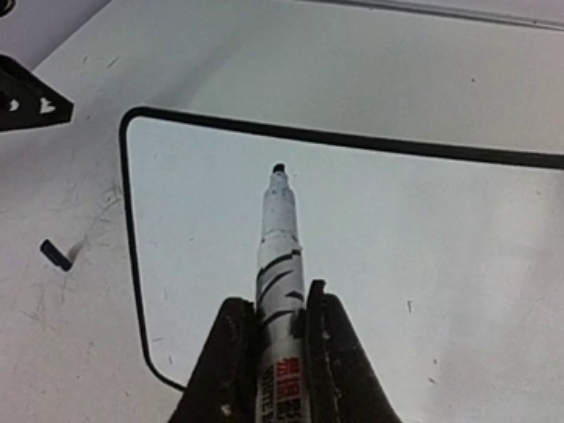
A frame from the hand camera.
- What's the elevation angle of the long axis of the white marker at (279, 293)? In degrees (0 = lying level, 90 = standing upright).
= 16 degrees
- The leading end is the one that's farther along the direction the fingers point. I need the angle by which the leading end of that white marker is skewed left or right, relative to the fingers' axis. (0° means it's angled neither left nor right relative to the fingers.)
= 0 degrees
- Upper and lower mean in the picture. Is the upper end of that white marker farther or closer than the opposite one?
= farther
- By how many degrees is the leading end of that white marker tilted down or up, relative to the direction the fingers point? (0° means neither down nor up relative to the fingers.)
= down by 7 degrees
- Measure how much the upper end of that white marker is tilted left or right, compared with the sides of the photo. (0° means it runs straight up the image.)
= left by 1 degree
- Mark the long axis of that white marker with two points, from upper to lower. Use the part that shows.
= (278, 164) and (281, 422)
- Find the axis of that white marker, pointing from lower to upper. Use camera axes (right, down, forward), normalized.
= [-0.01, -0.59, 0.80]
